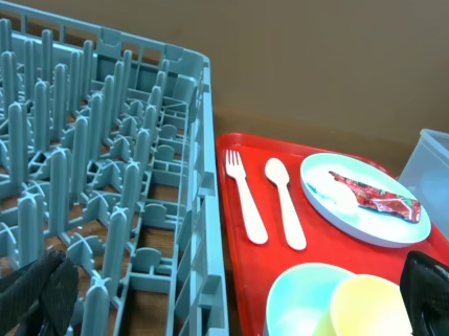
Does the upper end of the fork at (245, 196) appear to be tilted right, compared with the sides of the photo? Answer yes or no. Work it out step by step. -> Ends: upper (230, 150); lower (261, 244)
Result: no
